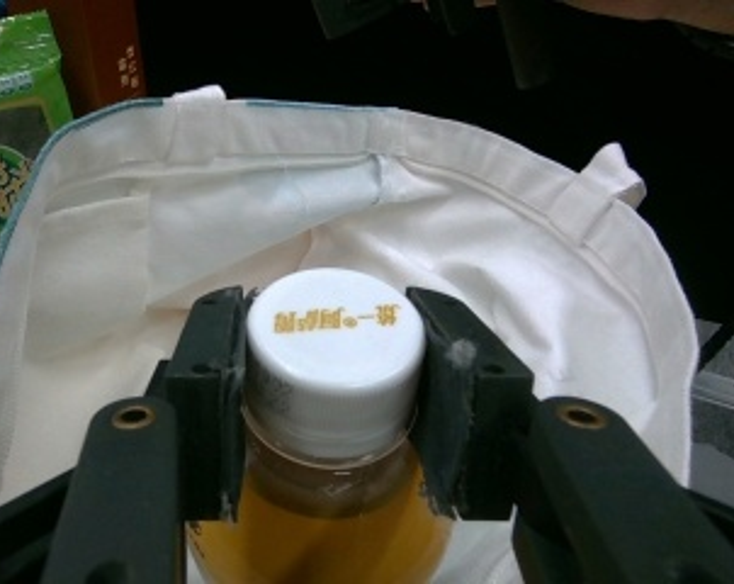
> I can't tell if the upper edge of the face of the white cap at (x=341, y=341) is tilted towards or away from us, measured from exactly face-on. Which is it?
Away.
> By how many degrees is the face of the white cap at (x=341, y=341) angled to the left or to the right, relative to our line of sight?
Right by 8 deg.
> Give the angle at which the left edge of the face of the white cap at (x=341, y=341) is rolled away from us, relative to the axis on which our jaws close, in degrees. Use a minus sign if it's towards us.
-1
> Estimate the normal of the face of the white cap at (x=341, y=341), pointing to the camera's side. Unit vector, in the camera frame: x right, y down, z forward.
(0.12, -0.77, -0.62)
